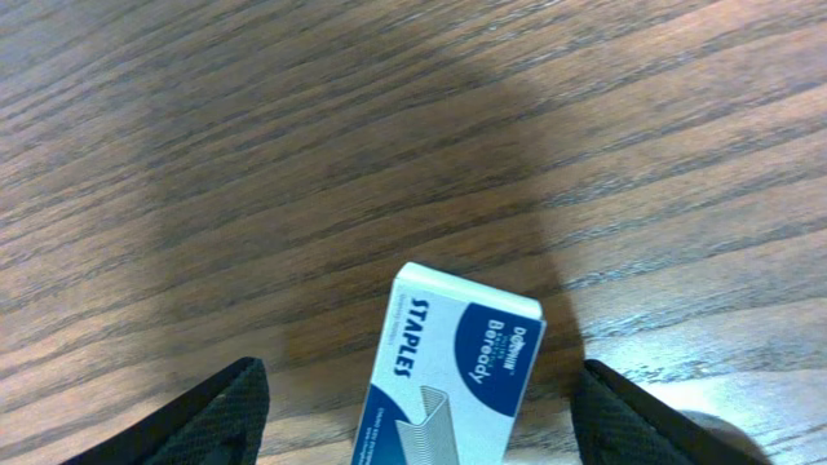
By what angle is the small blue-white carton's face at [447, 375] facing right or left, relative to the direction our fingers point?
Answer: 8° left
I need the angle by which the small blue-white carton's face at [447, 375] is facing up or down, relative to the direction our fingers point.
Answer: 21° up
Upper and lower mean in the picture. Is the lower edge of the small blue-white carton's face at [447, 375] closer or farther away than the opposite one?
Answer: farther away
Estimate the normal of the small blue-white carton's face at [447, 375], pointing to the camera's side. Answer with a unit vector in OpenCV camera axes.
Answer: (-0.14, 0.09, -0.99)
